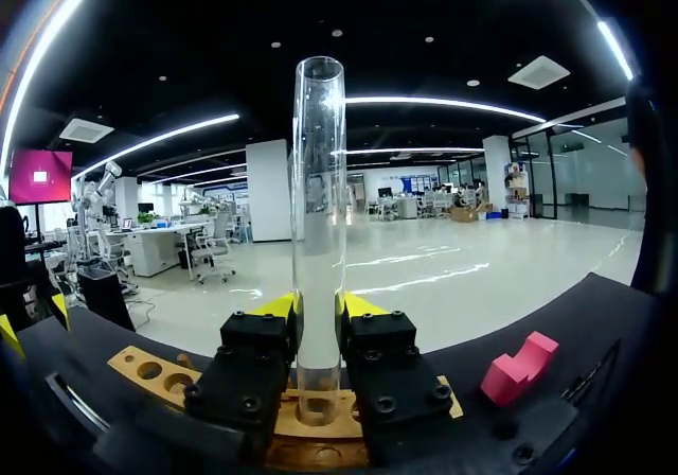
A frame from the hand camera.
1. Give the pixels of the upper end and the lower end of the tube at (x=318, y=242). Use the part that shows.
(x=321, y=56) and (x=319, y=424)
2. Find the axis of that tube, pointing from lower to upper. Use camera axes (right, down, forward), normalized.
x=0.01, y=-1.00, z=-0.05
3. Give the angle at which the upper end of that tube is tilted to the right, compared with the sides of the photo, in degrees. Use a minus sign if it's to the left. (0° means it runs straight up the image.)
0
